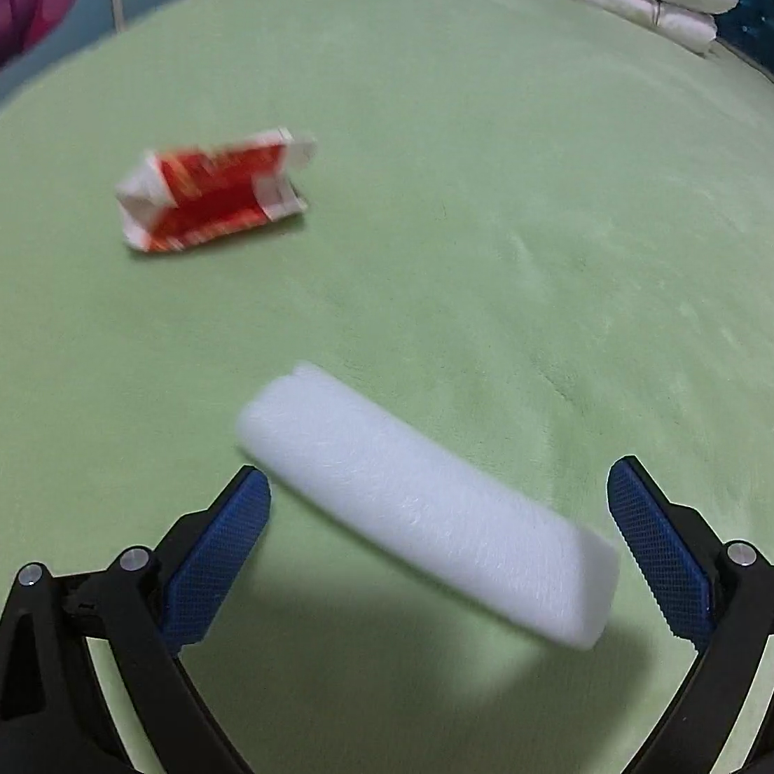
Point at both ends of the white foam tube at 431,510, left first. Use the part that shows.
257,390 and 616,609
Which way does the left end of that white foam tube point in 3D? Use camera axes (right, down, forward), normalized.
x=-0.83, y=-0.52, z=0.21
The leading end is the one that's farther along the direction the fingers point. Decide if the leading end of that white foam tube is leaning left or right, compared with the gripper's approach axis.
Left
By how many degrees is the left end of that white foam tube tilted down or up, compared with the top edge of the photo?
31 degrees up
